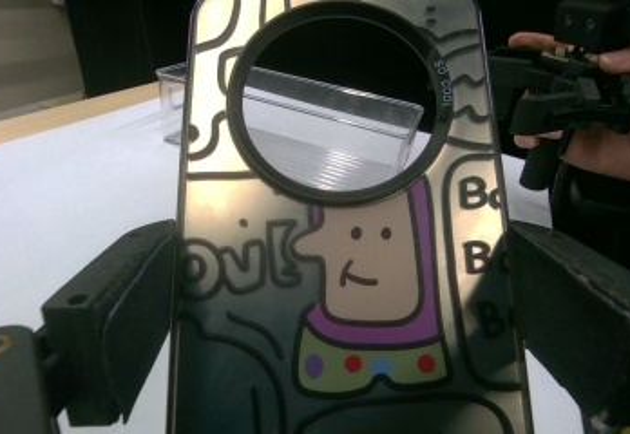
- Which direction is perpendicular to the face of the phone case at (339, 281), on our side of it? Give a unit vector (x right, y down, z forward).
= x=0.04, y=-0.23, z=-0.97
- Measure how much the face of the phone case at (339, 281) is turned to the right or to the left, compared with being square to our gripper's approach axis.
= 0°
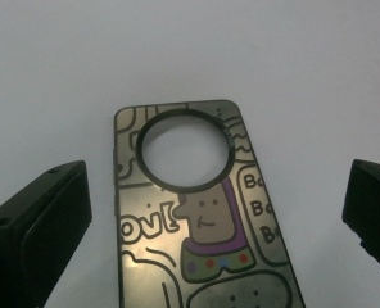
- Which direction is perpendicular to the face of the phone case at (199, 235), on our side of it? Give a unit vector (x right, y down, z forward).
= x=0.06, y=-0.53, z=-0.85
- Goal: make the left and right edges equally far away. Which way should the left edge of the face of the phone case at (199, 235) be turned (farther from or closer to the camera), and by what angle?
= turn it farther from the camera by 5°
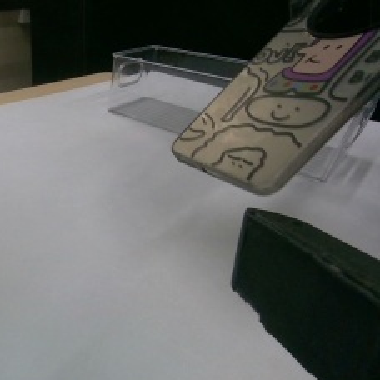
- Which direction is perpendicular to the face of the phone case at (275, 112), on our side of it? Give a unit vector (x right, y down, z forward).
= x=-0.33, y=-0.61, z=-0.72
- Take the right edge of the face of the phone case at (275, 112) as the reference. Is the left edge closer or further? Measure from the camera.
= further
